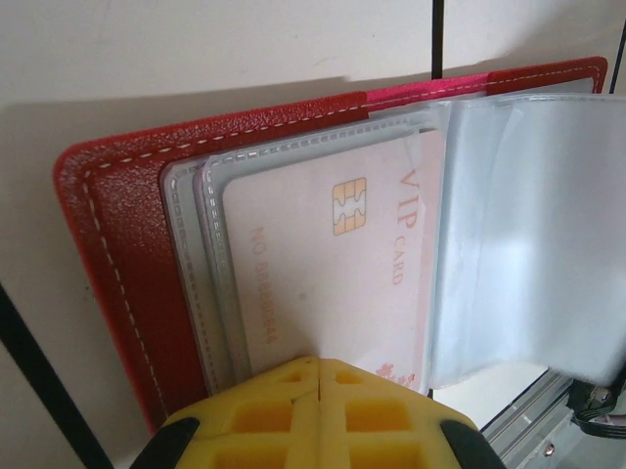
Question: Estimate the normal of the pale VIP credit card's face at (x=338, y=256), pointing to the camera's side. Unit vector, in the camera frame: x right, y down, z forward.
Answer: (0.55, 0.31, -0.78)

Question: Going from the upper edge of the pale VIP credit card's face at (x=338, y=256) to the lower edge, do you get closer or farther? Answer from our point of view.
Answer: Farther.

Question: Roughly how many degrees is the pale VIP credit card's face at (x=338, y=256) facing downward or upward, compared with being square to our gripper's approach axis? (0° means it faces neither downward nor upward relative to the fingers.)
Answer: Up by 4°.

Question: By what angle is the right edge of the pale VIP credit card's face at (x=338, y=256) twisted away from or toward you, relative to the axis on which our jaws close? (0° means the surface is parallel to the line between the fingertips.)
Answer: Away by 33°.

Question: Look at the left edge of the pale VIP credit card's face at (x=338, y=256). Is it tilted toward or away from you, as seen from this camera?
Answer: Toward.

